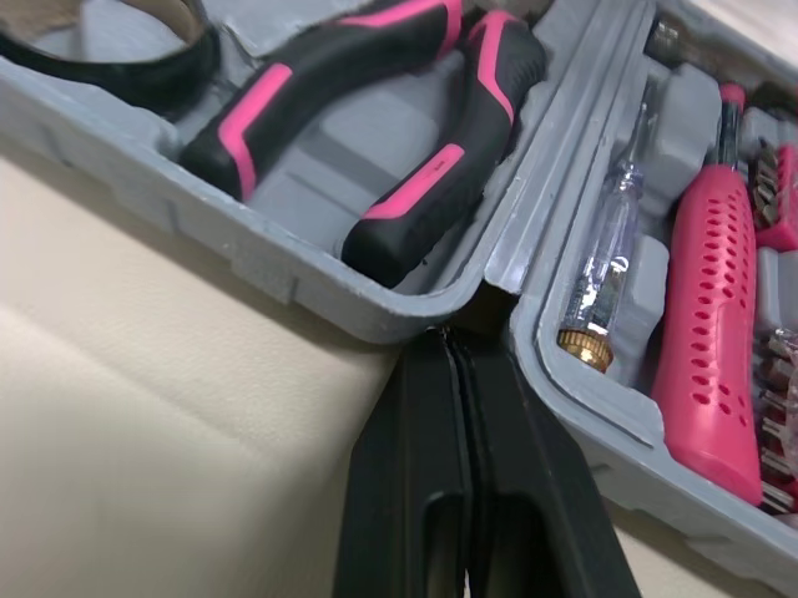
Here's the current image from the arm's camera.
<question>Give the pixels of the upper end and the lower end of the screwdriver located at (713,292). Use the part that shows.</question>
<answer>(728,84) and (699,493)</answer>
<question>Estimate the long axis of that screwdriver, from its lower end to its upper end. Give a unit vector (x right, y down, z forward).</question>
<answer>[0.43, -0.68, 0.60]</answer>
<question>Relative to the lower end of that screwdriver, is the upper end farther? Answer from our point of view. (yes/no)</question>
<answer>Yes</answer>
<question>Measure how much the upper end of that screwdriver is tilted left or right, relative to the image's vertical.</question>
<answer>4° right</answer>
